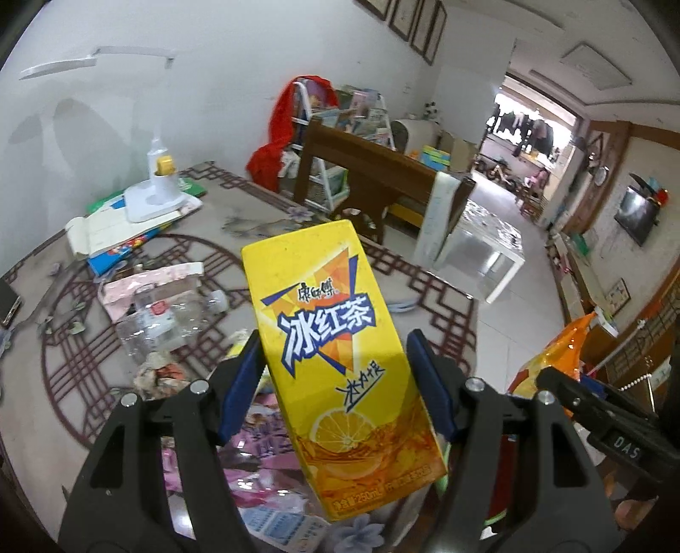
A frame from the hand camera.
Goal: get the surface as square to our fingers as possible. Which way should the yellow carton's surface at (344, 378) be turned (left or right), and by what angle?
turn it 5° left

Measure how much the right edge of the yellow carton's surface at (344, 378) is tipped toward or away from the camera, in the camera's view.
6° away

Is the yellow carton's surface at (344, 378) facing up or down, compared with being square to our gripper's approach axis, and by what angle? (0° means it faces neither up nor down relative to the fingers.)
38° up

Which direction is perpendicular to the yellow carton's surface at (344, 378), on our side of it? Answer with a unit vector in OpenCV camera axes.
(0.09, -0.36, -0.93)

